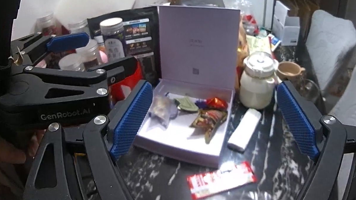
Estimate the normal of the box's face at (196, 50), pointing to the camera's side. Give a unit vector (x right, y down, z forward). (-0.38, 0.56, -0.74)
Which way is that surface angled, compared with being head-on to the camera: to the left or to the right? To the left.
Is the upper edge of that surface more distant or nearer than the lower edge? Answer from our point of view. Nearer.
